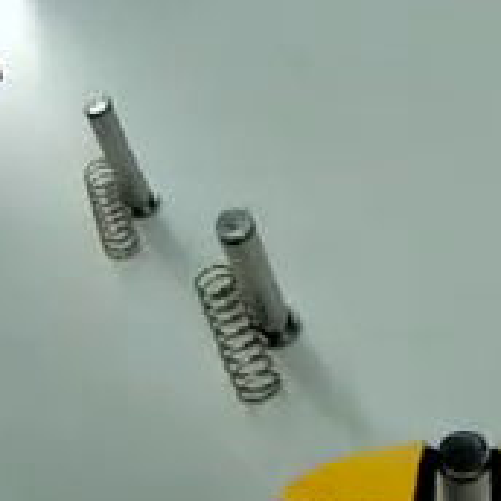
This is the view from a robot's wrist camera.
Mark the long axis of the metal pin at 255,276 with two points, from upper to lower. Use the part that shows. 227,209 and 285,341
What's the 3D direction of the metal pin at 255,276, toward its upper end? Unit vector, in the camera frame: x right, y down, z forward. (-0.26, -0.62, -0.74)
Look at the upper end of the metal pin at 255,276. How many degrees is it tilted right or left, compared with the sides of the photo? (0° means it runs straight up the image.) left by 24°
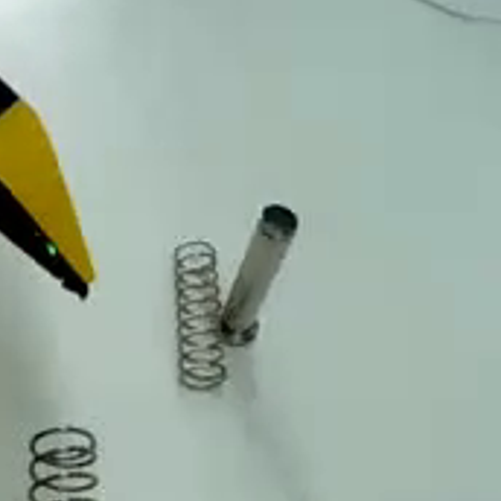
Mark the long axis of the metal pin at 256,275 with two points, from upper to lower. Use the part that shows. 284,206 and 227,344
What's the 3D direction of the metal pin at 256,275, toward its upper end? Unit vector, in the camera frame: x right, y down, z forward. (0.24, -0.62, -0.75)
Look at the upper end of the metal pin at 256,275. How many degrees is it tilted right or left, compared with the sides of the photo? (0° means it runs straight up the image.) right by 22°
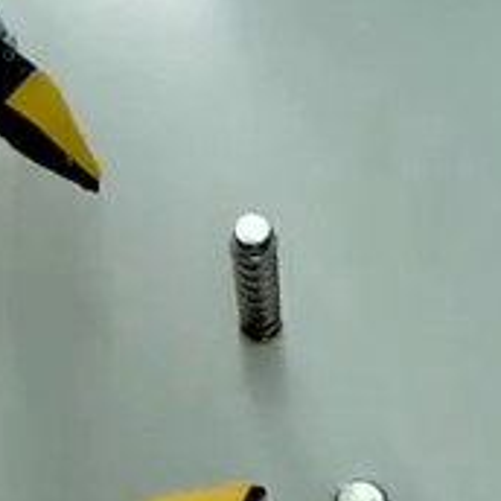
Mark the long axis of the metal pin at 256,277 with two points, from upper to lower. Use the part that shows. 251,213 and 262,339
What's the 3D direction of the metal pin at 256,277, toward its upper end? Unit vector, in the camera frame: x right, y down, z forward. (-0.05, -0.64, -0.77)
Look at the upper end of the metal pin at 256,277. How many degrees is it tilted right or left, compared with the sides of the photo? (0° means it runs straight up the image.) left by 5°
